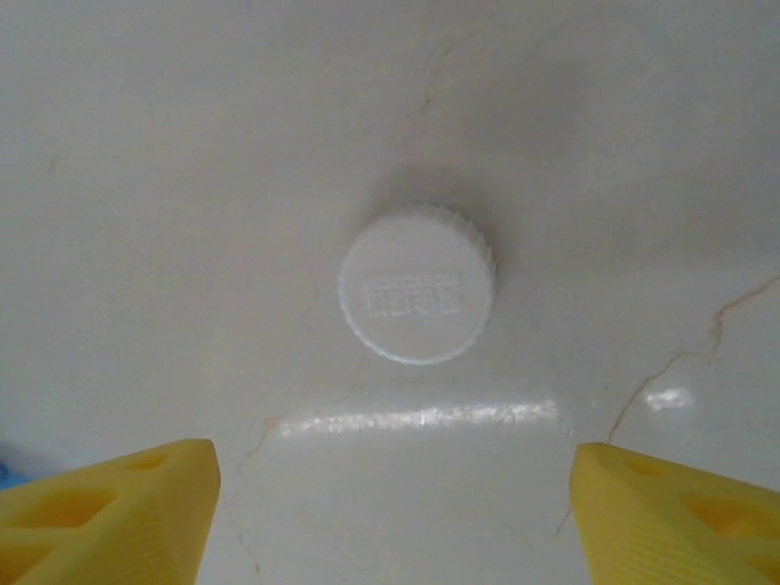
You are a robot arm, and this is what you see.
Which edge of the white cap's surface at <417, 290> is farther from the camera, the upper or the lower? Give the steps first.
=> Normal (right, down, forward): [-0.21, 0.27, -0.94]
Result: Lower.
